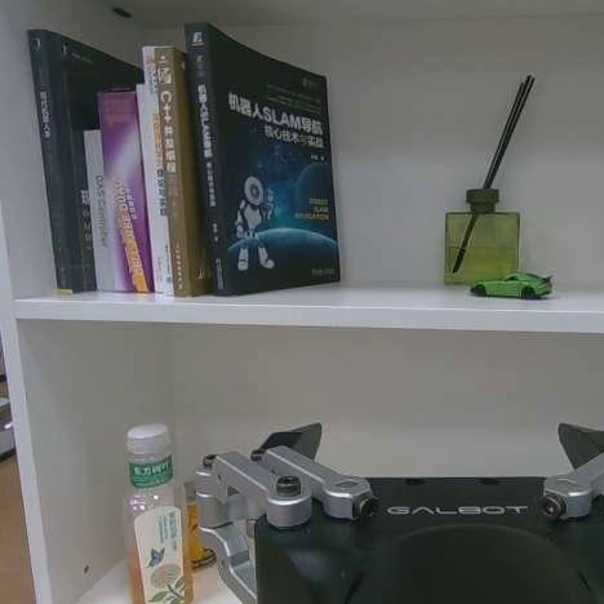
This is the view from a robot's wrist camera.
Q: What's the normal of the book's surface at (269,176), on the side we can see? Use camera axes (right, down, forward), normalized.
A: (0.77, -0.02, -0.64)
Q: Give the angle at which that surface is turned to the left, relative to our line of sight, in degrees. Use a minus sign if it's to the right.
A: -48
